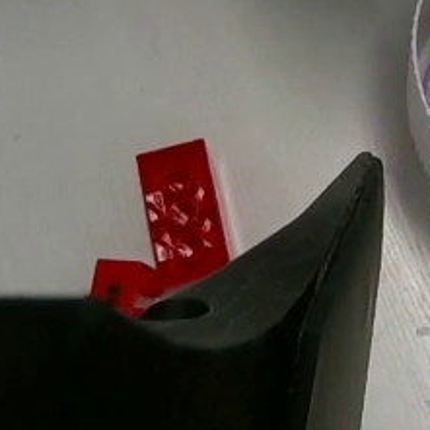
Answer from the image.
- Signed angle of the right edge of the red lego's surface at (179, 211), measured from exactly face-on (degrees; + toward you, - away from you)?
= 12
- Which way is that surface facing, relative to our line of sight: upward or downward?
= Upward.
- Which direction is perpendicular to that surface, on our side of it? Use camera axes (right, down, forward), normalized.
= (-0.16, -0.22, -0.96)
